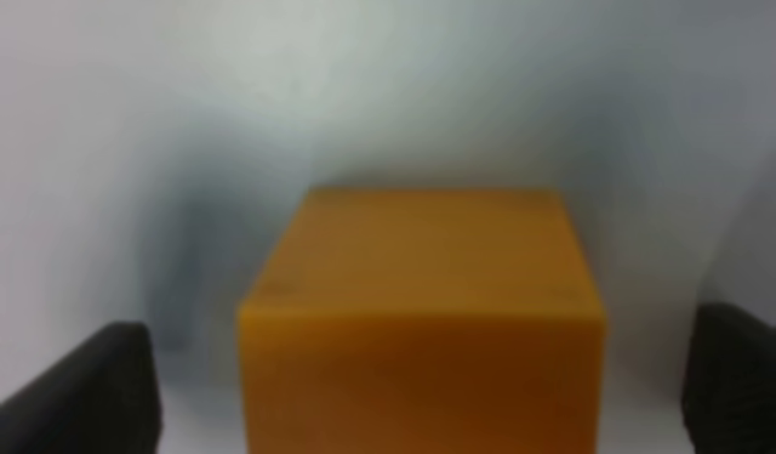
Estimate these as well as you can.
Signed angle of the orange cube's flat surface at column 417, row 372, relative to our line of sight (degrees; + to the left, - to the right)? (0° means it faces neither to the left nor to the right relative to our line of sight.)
2

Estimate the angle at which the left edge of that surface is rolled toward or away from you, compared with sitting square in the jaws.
Away from me by 4 deg

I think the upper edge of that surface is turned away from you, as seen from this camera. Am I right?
No

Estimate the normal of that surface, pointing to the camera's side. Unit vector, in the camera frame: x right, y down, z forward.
x=-0.07, y=0.32, z=-0.94

